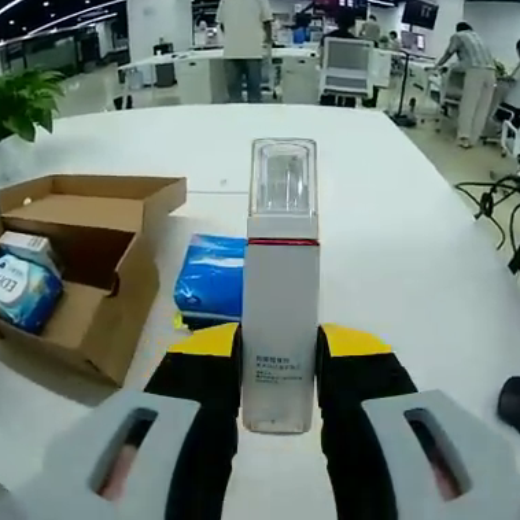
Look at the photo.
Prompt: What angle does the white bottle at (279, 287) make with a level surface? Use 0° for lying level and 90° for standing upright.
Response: 42 degrees.

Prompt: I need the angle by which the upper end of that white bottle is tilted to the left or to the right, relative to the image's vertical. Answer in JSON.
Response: {"direction": "right", "degrees": 1}

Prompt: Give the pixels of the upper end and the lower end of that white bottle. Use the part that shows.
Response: (280, 137) and (275, 433)

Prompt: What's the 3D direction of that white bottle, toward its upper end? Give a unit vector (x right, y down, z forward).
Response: [0.02, -1.00, 0.04]

